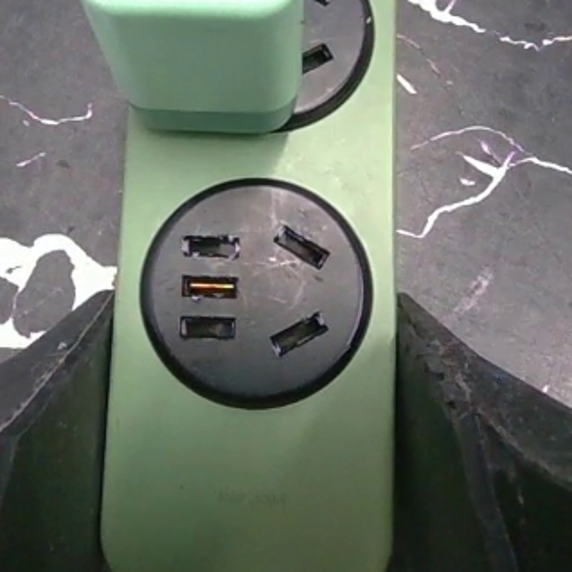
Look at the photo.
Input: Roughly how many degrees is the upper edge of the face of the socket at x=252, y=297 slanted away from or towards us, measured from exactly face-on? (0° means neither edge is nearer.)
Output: Away by 3°.
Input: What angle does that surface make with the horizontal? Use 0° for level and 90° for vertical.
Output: 2°.
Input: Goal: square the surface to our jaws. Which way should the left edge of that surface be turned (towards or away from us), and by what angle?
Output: Turn it away from us by 1°.
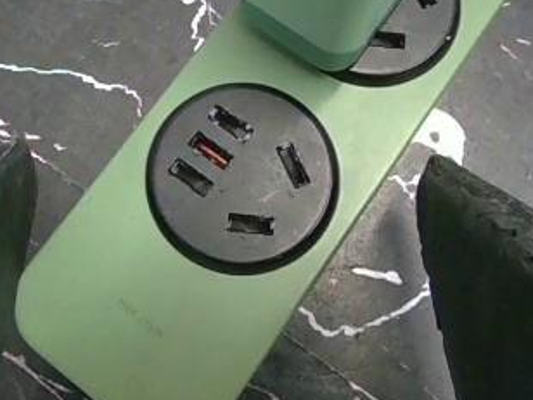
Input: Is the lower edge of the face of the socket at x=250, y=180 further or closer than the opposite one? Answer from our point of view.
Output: Closer.
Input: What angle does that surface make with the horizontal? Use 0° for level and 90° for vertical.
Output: 0°.
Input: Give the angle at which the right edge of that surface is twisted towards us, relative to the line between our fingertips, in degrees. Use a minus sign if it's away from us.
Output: 1
